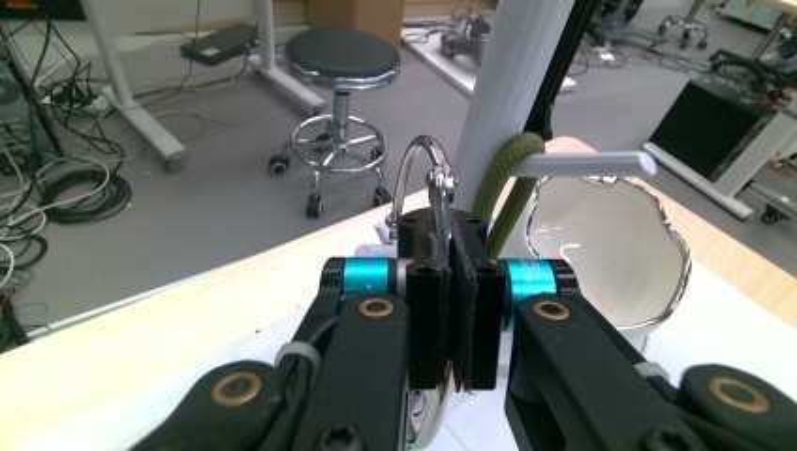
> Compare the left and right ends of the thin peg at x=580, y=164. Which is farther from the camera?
The left end.
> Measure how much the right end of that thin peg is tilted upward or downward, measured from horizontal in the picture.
1 degree upward.
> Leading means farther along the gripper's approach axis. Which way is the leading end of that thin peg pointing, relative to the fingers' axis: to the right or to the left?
To the left.
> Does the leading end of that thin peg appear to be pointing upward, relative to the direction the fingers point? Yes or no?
No.
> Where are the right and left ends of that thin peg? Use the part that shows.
x=657, y=164 and x=512, y=165
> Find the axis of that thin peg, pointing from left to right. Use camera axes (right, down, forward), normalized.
(0.58, 0.11, -0.81)
